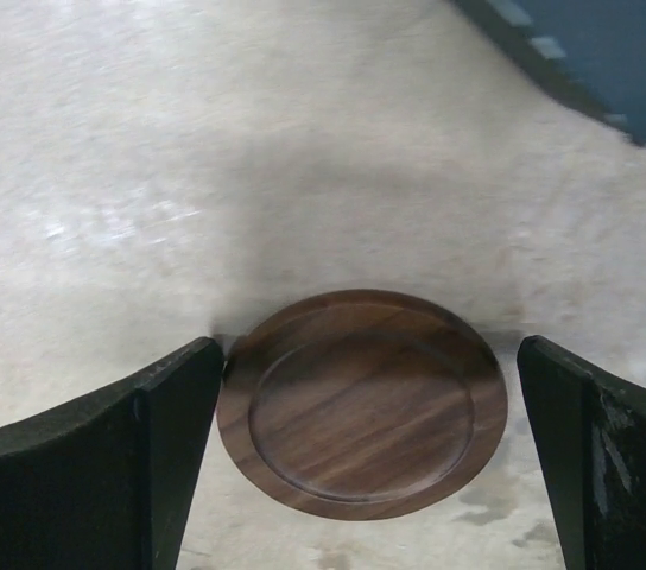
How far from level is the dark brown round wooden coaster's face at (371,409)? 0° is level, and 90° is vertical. 5°.
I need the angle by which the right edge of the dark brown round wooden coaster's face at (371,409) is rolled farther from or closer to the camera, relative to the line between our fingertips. 1° farther.
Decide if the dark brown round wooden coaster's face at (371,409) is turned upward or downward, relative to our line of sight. Down.
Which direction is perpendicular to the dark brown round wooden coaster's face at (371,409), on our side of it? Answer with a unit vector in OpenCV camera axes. (-0.07, 0.39, -0.92)
